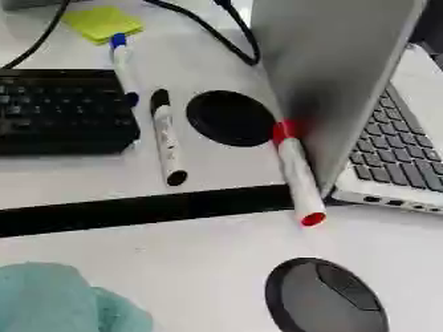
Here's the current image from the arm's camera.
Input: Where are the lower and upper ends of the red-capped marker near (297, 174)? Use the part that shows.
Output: (313, 225) and (280, 121)
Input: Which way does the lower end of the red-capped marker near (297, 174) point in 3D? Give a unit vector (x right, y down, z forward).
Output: [0.18, 0.64, -0.75]
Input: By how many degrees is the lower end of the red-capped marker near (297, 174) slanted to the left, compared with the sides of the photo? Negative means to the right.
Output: -18
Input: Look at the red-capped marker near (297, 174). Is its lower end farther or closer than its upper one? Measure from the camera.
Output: closer
